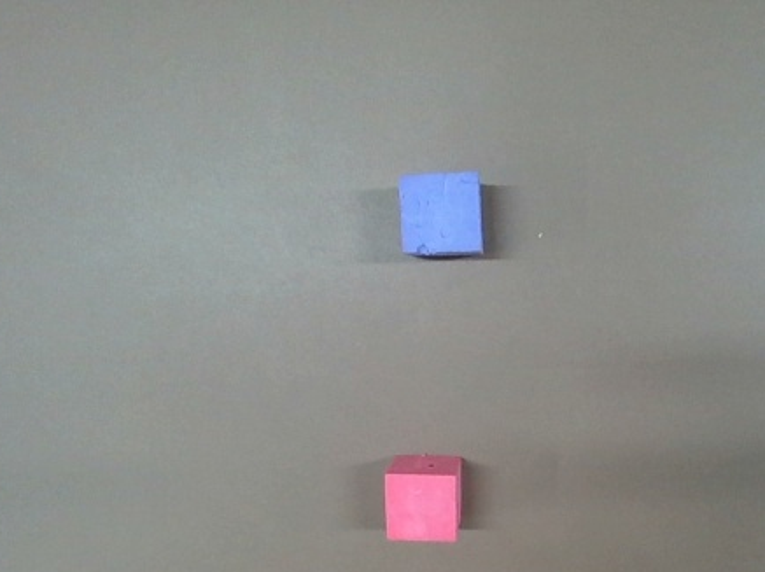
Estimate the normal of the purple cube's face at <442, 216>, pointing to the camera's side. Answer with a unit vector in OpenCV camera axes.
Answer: x=-0.15, y=0.02, z=-0.99
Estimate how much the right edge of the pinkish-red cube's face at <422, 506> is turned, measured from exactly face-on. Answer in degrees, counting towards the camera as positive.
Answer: 8
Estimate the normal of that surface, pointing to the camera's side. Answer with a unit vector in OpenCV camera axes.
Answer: x=-0.18, y=0.01, z=-0.98
